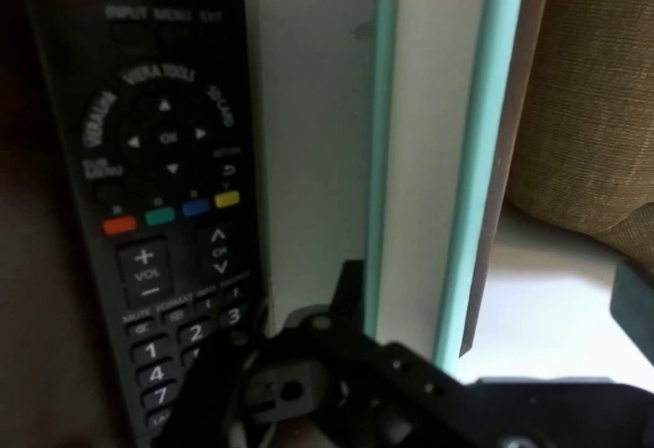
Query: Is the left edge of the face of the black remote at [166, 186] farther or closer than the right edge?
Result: Closer
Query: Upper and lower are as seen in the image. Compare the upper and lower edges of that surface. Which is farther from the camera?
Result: Lower
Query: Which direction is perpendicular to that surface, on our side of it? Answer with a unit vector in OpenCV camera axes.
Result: [0.60, 0.37, -0.71]
